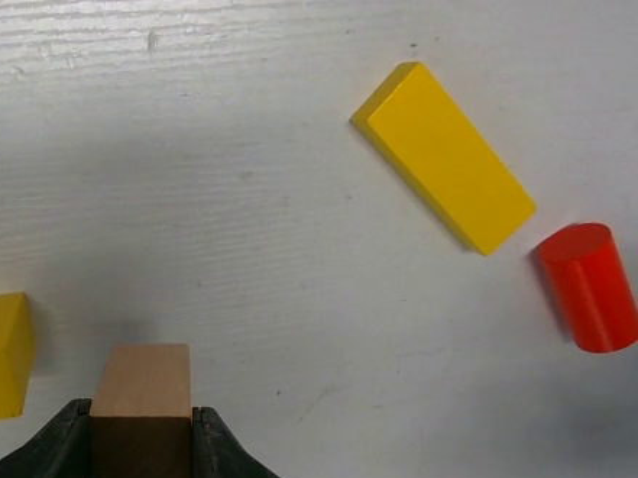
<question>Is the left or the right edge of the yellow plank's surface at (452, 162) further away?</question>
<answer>right</answer>
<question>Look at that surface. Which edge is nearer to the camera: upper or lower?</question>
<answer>upper</answer>
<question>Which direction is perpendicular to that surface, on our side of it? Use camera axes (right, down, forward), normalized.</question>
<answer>[0.33, 0.26, -0.91]</answer>
